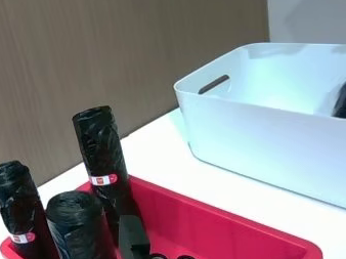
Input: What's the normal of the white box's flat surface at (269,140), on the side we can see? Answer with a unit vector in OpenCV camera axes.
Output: x=-0.67, y=0.49, z=-0.56
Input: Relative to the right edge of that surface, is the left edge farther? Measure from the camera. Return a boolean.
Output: true
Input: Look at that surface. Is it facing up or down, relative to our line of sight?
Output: down
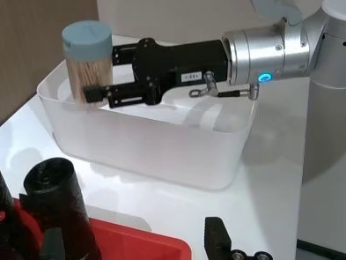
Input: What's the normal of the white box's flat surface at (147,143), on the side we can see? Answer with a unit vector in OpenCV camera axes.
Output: x=-0.31, y=0.67, z=-0.67
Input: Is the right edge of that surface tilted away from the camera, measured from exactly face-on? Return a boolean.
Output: false
